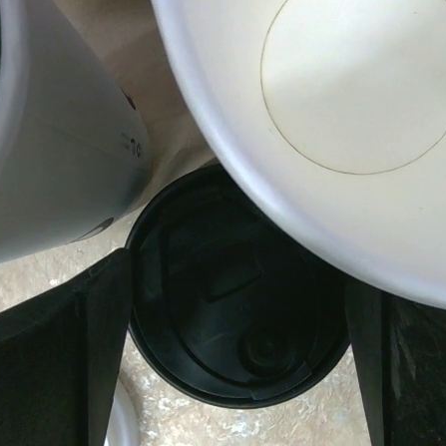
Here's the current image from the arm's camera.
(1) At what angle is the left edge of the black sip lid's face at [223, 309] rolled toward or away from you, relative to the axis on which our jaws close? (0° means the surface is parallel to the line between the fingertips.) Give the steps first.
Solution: Normal (right, down, forward): x=-0.07, y=0.04, z=-1.00
Line between the fingertips: x=1.00, y=0.00, z=-0.05
Result: Away by 2°.
